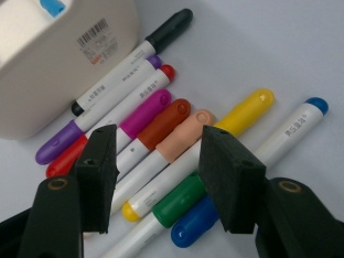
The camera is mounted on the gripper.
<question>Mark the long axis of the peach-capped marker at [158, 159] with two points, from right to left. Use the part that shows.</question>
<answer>[210, 113] and [106, 206]</answer>
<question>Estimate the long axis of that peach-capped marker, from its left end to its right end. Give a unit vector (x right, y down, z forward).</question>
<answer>x=0.74, y=-0.67, z=0.08</answer>
